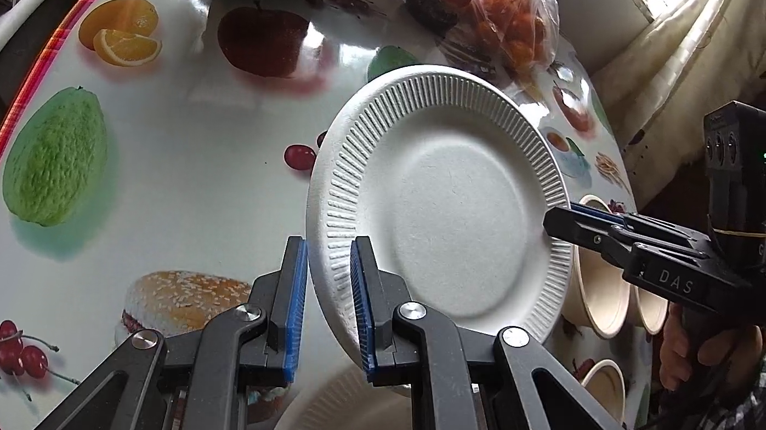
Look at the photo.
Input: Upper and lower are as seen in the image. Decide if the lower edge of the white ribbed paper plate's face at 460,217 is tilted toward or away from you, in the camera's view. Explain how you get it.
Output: Normal (right, down, forward): (0.46, -0.14, -0.88)
Result: toward me
